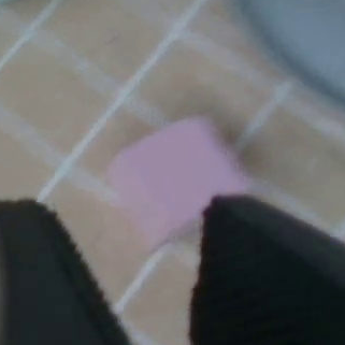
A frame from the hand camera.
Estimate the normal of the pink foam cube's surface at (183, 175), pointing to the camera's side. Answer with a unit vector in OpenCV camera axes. (0.21, -0.30, -0.93)
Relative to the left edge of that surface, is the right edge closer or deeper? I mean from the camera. deeper
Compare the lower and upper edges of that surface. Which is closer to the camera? lower
